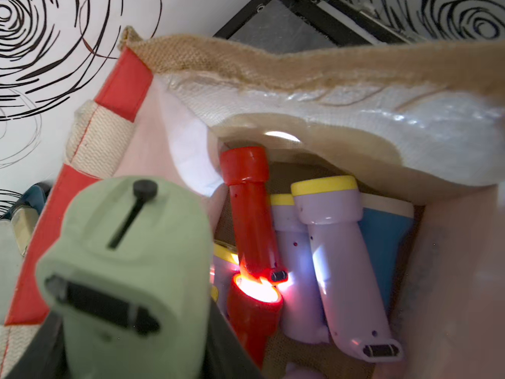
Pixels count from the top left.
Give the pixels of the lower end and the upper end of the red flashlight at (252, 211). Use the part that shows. (265, 283) and (241, 147)
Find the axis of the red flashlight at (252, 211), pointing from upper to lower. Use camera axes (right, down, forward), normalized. x=0.15, y=0.98, z=-0.10
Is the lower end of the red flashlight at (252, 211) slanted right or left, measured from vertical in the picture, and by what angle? 10 degrees right.
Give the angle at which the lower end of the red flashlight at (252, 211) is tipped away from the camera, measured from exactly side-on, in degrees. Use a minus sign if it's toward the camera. -2
